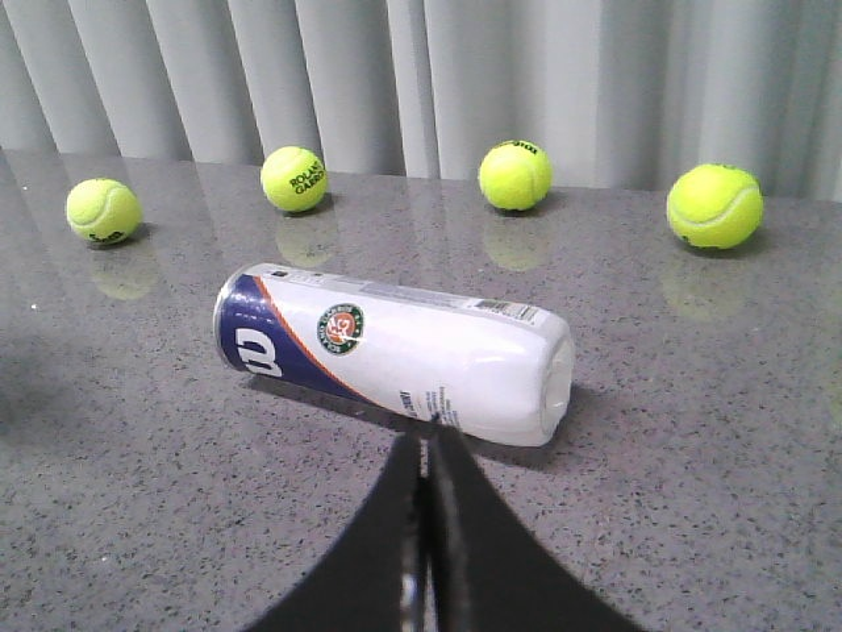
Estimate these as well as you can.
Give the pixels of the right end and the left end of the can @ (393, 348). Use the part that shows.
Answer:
(570, 388) and (214, 308)
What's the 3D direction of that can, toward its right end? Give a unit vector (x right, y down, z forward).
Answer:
[0.88, 0.17, -0.44]
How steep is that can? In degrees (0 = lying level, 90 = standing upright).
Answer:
0°.
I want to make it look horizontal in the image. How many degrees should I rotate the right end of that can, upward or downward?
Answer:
Turn it up by 13°.
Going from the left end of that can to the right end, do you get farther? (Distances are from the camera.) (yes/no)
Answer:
No.
